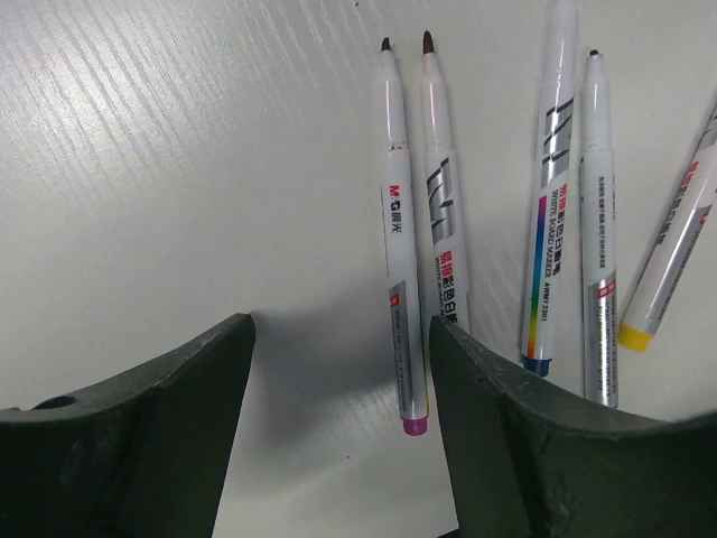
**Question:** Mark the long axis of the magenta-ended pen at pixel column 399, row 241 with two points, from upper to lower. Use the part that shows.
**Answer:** column 382, row 38 and column 415, row 435

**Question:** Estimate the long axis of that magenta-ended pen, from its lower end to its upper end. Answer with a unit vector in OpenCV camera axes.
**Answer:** x=-0.10, y=-0.98, z=-0.18

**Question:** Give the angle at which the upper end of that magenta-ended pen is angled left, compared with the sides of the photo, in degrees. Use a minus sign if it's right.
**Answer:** 5

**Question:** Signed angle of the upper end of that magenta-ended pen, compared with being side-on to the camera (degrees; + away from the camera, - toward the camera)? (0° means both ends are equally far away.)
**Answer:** -9

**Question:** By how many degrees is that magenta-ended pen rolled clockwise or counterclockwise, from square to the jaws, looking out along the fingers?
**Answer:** Counterclockwise by 7 deg

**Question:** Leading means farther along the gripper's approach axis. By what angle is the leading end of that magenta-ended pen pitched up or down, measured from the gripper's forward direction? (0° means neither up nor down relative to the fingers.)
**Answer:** Up by 51 deg

